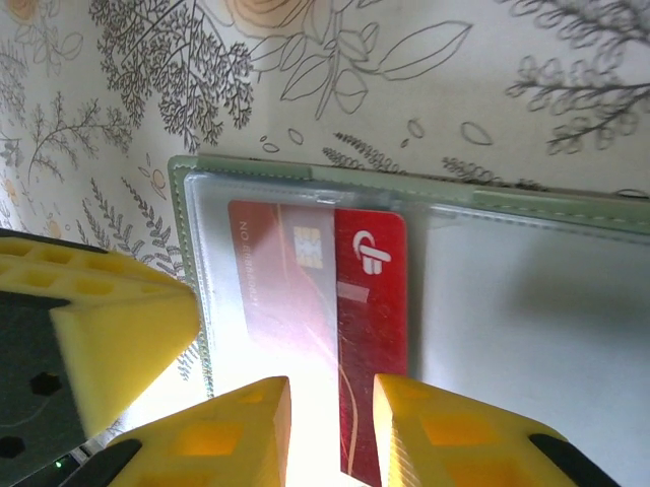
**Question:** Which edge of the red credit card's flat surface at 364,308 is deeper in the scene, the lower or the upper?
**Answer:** Lower.

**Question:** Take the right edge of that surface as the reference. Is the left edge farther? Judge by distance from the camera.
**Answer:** Yes.

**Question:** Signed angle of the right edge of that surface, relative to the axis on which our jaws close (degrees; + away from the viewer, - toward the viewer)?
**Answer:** -30

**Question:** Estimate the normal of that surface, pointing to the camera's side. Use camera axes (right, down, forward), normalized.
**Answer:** (-0.50, 0.34, -0.80)

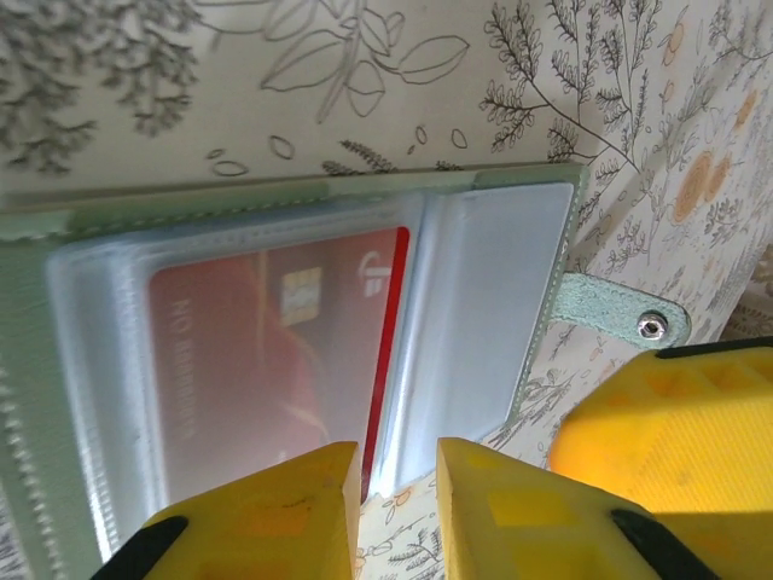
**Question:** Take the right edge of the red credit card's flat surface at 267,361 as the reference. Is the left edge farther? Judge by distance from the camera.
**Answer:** No.

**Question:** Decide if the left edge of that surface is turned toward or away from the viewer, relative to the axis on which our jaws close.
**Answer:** Toward.

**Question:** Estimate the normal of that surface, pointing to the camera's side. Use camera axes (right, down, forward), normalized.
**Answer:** (0.65, 0.39, -0.65)

